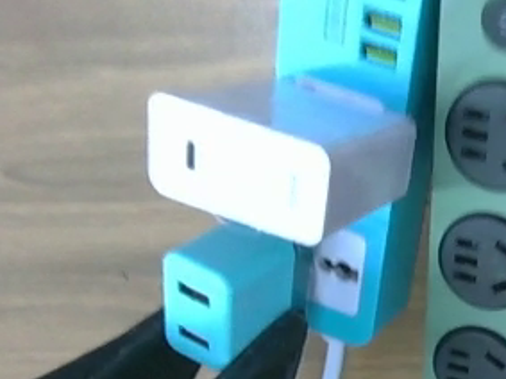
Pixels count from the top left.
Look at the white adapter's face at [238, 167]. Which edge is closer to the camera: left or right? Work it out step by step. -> Normal (right, down, forward): (-0.54, 0.26, -0.80)
Result: Right.
